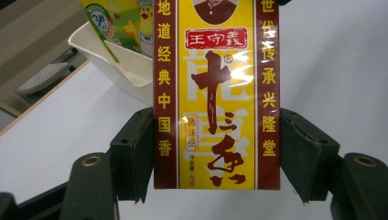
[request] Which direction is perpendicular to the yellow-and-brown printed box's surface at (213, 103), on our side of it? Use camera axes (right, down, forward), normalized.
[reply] x=-0.06, y=0.02, z=-1.00
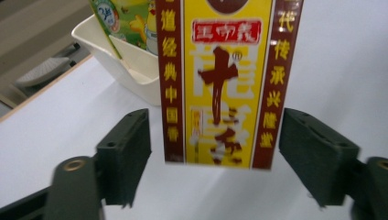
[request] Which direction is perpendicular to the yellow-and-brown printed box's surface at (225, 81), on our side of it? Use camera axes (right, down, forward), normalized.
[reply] x=-0.10, y=0.26, z=-0.96
